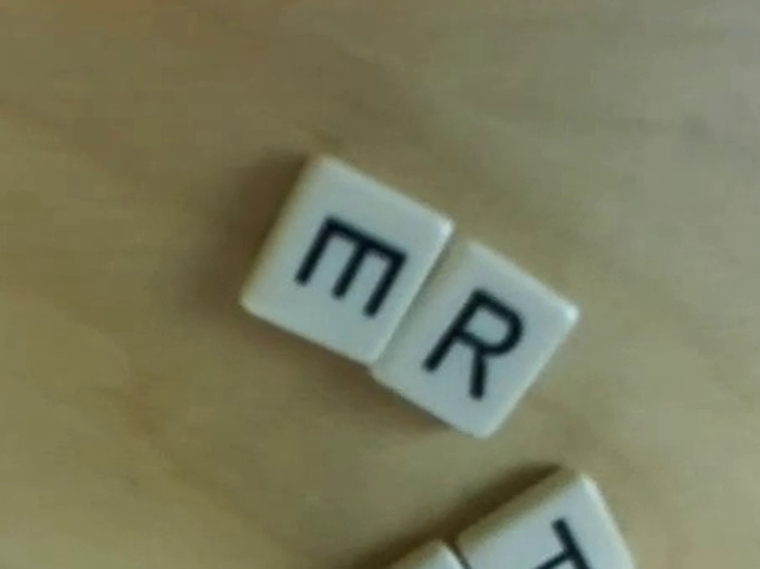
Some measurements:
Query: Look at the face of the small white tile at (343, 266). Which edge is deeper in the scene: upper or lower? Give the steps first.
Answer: Normal (right, down, forward): [0.31, 0.27, -0.91]
Result: The lower edge
